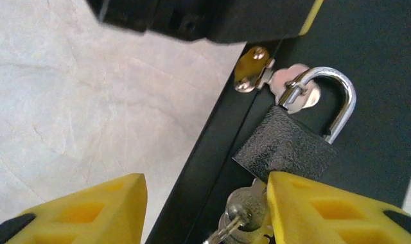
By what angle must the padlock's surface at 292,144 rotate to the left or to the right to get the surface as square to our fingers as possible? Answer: Turn it 5 degrees right
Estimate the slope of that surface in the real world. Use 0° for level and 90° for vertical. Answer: 4 degrees
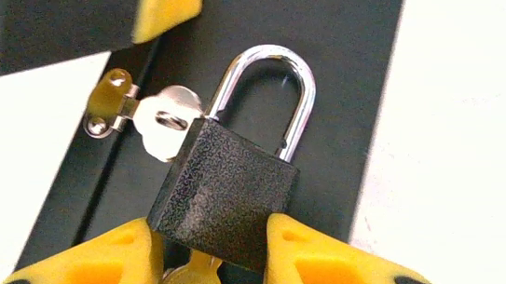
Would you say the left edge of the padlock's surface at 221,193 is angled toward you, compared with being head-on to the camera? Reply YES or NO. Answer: YES
